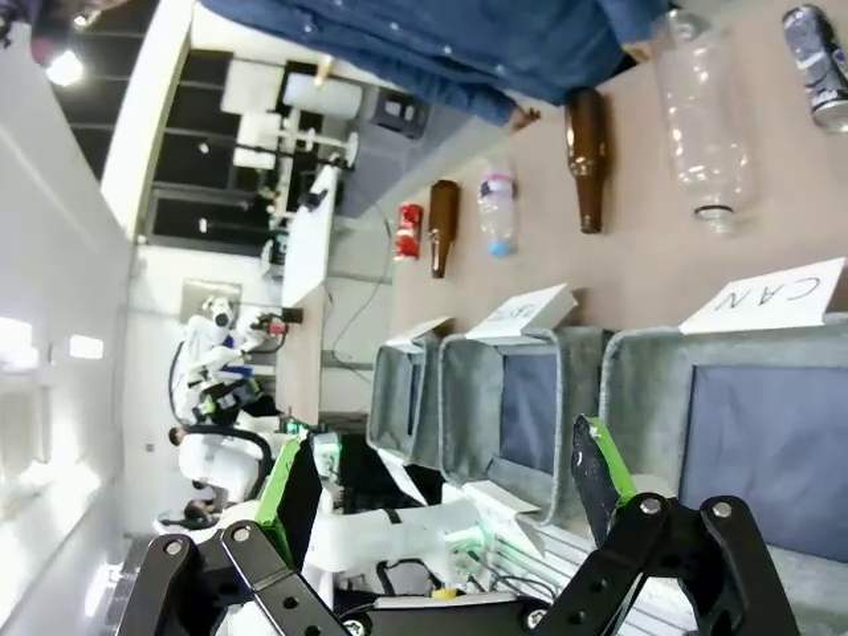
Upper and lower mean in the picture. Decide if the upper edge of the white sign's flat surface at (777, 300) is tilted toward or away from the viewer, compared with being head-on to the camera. Away
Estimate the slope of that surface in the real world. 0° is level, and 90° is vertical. 58 deg
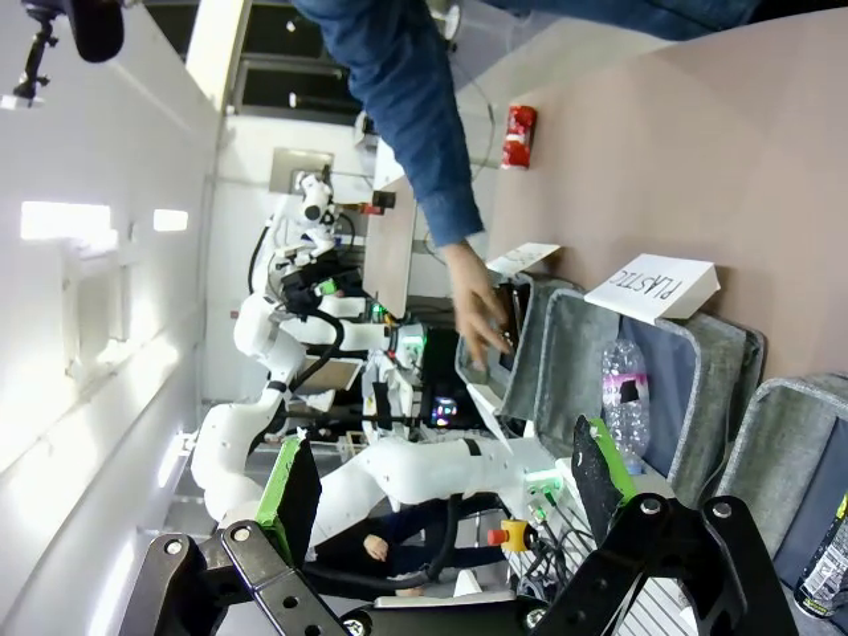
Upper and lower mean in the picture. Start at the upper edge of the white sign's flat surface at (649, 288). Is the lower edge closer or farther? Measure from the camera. Closer
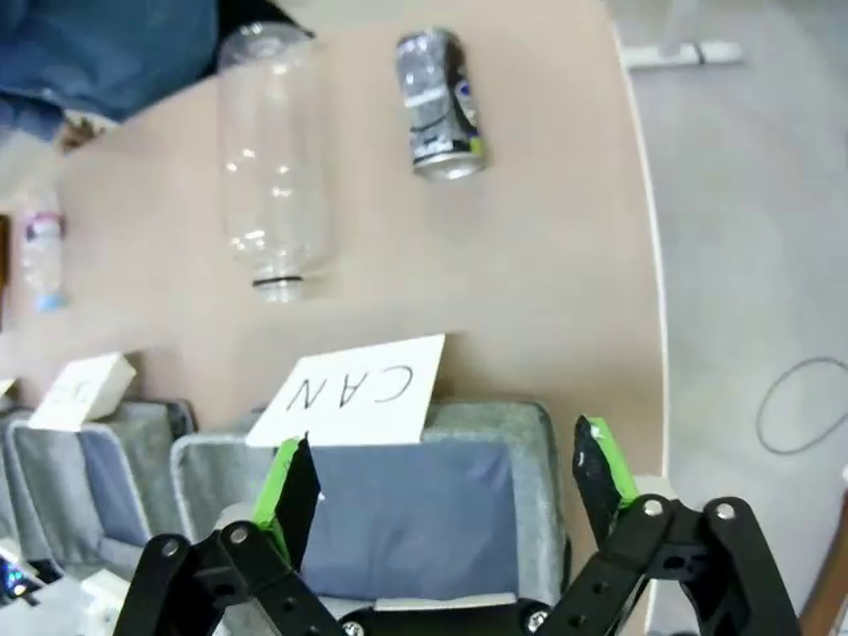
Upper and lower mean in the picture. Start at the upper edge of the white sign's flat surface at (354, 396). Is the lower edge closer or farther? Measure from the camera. Closer
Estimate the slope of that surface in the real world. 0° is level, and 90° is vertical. 62 deg
